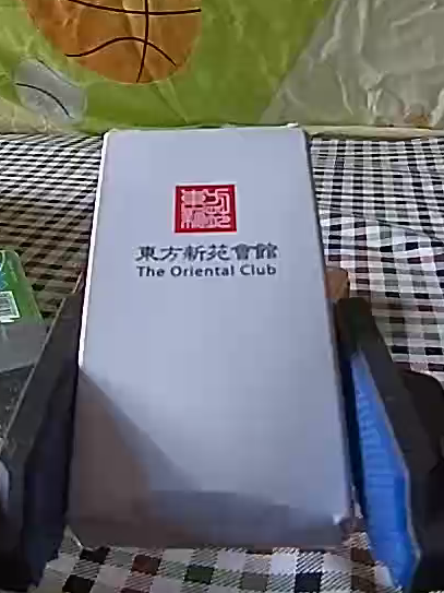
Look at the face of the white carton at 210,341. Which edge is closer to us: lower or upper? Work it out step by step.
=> Normal (right, down, forward): (0.00, -0.51, -0.86)
Result: Lower
